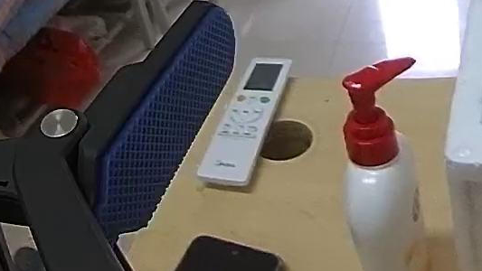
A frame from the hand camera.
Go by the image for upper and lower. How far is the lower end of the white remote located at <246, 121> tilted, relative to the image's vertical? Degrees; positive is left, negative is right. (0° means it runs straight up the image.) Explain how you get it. Ends: lower <218, 189>; upper <275, 52>
Result: 22
